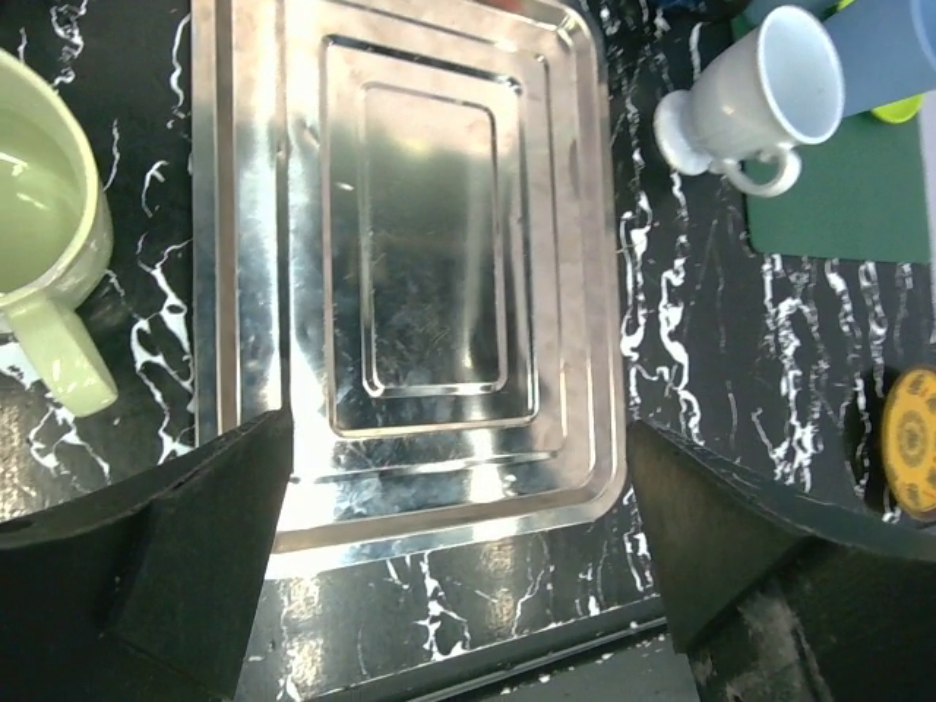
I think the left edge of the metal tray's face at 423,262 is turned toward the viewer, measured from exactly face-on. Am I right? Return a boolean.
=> True
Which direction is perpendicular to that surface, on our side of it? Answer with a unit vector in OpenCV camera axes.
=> (0.46, -0.07, -0.88)
